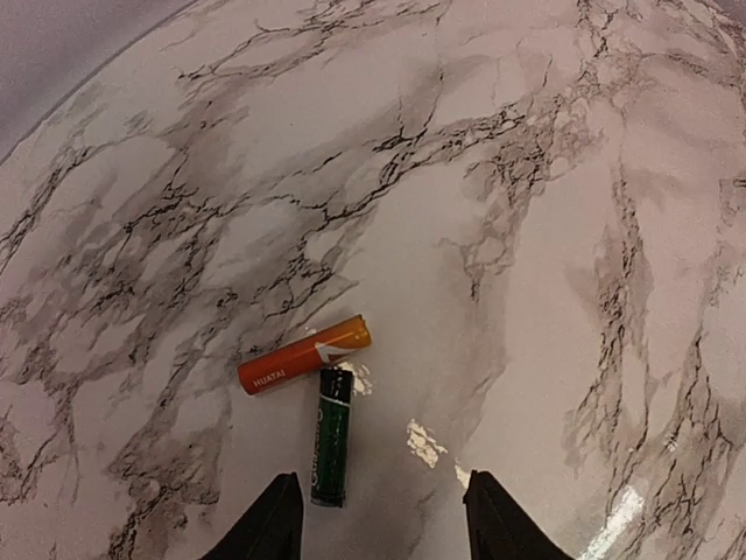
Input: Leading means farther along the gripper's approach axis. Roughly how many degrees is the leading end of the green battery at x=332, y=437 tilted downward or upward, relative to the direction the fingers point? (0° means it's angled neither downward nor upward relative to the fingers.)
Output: Up by 52°.
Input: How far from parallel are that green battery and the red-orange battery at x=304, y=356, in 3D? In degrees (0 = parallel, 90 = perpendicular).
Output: 62°.
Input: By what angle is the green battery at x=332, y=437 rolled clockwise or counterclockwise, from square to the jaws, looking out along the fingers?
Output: CW by 6°.
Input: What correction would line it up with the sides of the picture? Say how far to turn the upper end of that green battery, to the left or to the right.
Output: Turn it left by 4°.
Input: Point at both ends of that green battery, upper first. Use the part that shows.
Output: x=337, y=368 and x=327, y=506
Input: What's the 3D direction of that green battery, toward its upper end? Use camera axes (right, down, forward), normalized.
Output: x=0.07, y=-0.96, z=0.27
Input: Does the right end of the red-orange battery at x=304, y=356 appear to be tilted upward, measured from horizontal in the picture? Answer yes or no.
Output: Yes.
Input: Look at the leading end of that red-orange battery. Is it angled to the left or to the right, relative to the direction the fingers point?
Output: Right.
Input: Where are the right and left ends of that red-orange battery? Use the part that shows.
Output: x=367, y=329 and x=241, y=382
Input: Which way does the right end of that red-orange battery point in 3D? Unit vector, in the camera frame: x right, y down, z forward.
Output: x=0.92, y=-0.39, z=0.10
